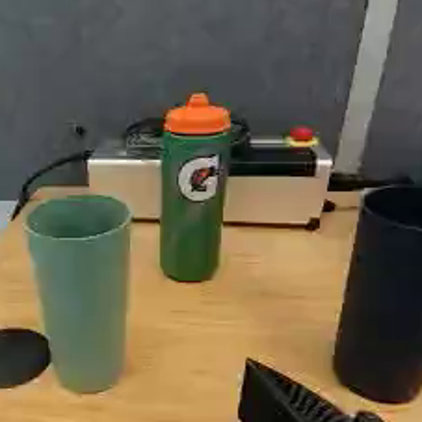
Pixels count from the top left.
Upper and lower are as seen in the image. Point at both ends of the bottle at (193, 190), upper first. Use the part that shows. (199, 93) and (187, 281)
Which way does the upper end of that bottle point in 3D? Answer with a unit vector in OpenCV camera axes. x=0.06, y=-0.92, z=-0.38
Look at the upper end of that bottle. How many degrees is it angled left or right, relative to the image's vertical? Right by 4°
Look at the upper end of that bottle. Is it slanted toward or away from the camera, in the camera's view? Toward the camera
